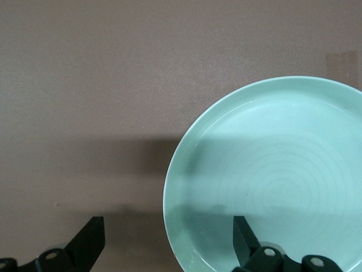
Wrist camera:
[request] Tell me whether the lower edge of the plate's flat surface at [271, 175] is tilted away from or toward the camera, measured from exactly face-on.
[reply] away
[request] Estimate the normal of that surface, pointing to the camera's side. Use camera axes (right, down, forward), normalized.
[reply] x=-0.06, y=0.07, z=-1.00
